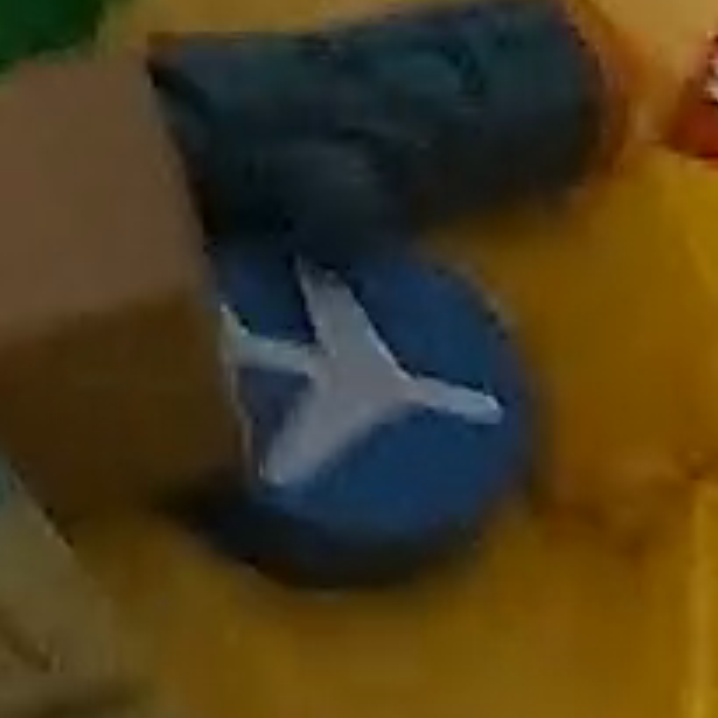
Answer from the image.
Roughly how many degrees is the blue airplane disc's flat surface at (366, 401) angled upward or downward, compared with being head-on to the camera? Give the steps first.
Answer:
Normal (right, down, forward): x=0.32, y=-0.56, z=-0.76
Result: 35° upward
